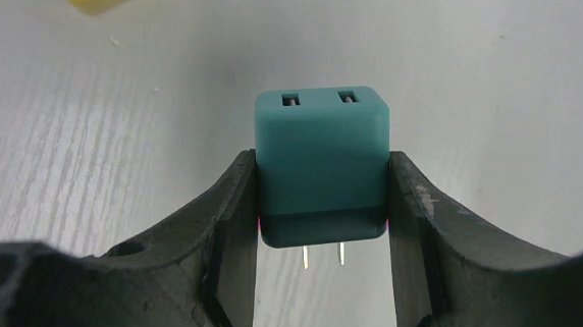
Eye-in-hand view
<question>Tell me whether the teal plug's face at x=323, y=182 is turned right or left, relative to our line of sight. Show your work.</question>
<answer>Normal (right, down, forward): (0.08, 0.35, -0.93)
Result: Right</answer>
